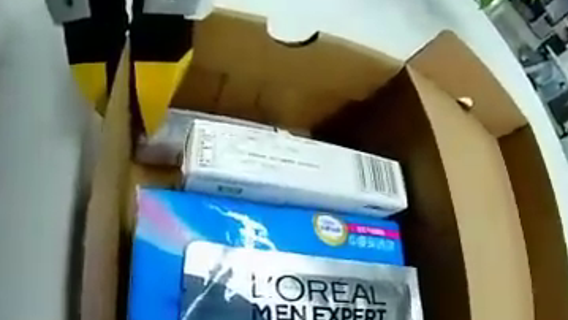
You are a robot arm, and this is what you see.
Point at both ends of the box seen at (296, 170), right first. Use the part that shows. (408, 196) and (184, 152)
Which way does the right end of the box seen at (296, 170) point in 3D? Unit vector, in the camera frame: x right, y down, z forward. (0.92, 0.18, 0.34)
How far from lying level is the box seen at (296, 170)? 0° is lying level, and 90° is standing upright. 0°.
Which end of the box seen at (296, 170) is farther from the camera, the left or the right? Right.
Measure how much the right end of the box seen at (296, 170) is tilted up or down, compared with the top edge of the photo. Down by 11°.
